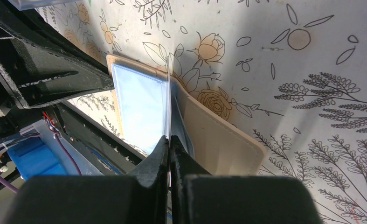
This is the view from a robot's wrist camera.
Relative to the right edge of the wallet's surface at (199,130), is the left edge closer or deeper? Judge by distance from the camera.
deeper
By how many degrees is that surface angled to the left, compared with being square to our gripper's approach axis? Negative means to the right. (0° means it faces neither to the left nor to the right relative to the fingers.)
39
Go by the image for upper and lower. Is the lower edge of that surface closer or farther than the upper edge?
farther
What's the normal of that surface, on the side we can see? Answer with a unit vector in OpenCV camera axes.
x=-0.55, y=0.37, z=-0.75
